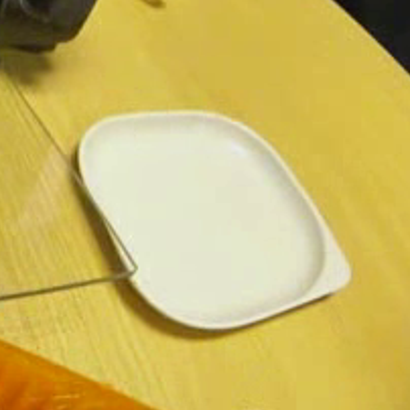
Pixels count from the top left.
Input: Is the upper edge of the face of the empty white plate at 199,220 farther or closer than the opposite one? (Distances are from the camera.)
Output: Farther.
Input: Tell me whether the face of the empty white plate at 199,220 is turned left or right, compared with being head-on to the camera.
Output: Right.
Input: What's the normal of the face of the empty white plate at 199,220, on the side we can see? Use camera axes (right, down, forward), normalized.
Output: [0.50, -0.57, -0.65]
